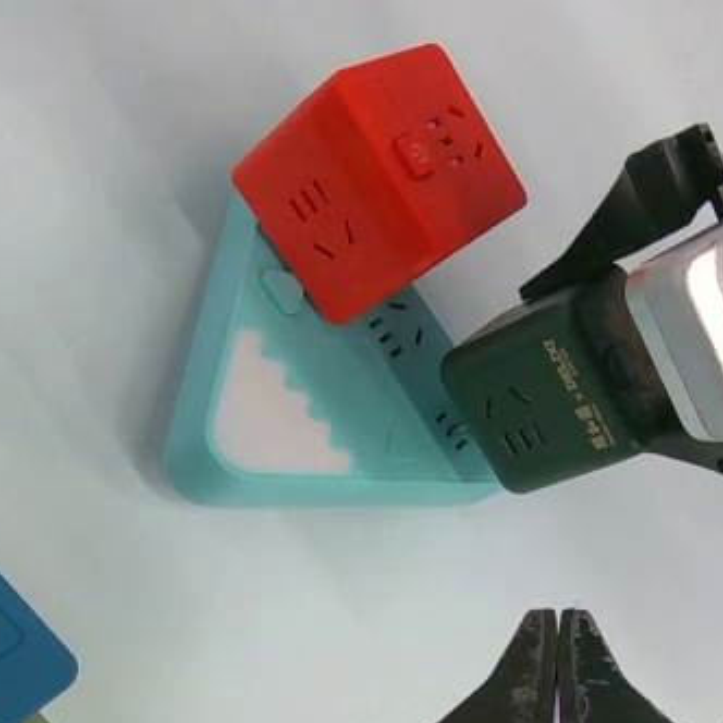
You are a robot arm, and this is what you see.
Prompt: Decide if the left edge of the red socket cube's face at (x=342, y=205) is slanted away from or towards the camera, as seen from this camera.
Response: Away

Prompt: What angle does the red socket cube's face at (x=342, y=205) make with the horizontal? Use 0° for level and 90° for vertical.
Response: 75 deg

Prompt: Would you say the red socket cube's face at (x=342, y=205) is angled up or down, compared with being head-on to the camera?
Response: Down

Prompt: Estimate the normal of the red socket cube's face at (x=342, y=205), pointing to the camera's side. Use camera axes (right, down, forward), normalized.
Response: x=-0.55, y=0.43, z=-0.72

